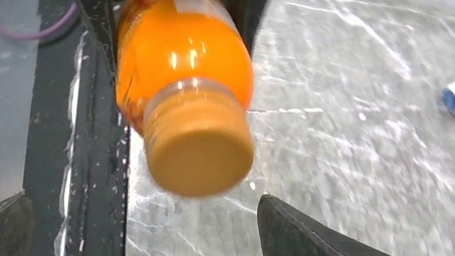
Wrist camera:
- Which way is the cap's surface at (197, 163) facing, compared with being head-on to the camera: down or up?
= Down.
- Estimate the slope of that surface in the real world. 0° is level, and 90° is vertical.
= 58°.
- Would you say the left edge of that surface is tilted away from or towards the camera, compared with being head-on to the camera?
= Towards the camera.
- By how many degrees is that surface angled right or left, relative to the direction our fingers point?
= Right by 7°.
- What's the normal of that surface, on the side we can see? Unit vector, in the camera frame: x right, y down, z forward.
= [0.25, 0.59, -0.77]
